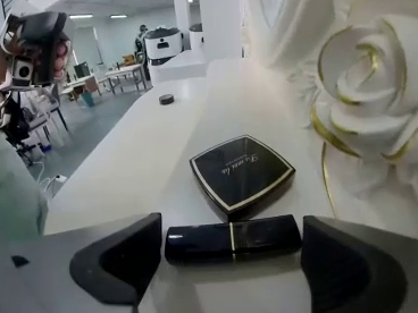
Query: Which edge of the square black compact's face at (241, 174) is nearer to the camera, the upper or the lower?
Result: the lower edge
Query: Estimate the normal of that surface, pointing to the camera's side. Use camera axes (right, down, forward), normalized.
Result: [-0.13, -0.72, -0.68]
